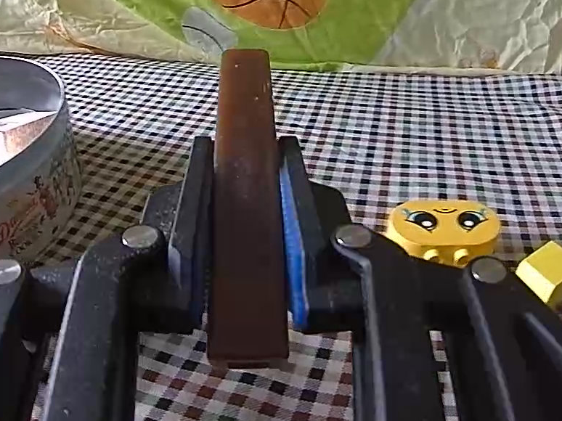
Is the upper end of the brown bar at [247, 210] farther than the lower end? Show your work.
Ends: upper [243, 50]; lower [251, 367]
Axis, lower to upper (right, down, forward): x=-0.07, y=-0.89, z=0.45
Result: yes
